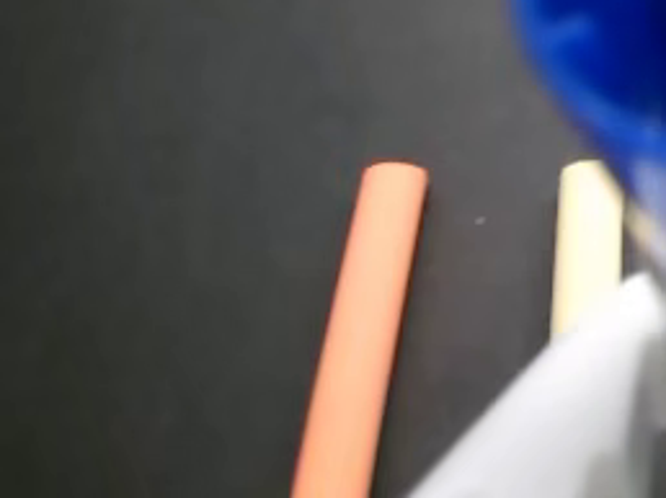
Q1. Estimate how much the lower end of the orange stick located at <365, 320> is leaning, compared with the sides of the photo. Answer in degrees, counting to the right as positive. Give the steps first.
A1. Ends: lower <327, 497>; upper <400, 163>
Result: -12

